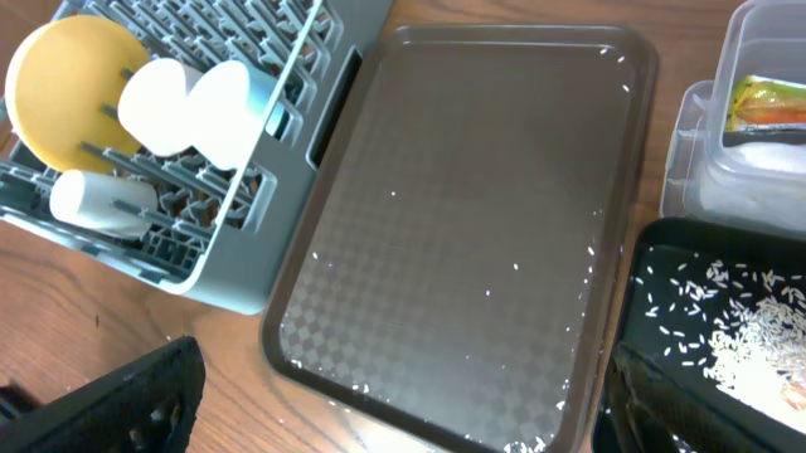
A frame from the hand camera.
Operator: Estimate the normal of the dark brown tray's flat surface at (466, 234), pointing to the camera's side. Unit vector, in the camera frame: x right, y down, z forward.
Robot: (-0.33, -0.31, -0.89)
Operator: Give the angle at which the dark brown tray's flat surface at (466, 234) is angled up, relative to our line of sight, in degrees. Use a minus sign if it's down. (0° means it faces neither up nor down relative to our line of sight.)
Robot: 17
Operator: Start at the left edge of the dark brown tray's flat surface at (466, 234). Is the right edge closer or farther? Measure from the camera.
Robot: Closer.
